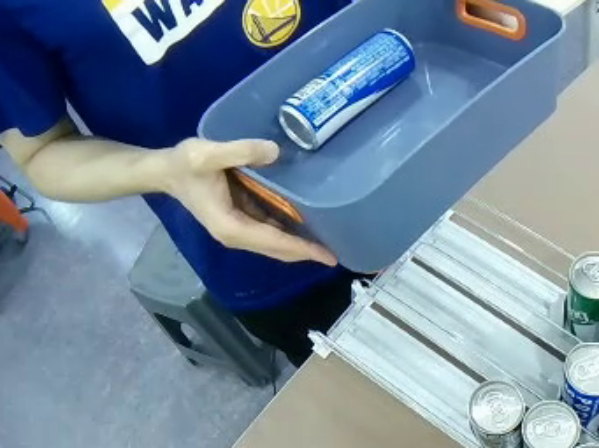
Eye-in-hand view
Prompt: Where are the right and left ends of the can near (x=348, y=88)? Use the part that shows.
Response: (x=410, y=44) and (x=287, y=135)

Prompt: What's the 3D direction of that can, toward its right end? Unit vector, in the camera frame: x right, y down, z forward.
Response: x=0.72, y=-0.65, z=0.24

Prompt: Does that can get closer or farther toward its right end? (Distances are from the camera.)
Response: Farther.

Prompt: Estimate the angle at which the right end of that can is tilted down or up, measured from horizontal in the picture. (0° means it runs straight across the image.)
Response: 36° up.

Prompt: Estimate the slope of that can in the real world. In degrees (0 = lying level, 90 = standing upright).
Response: 4°.

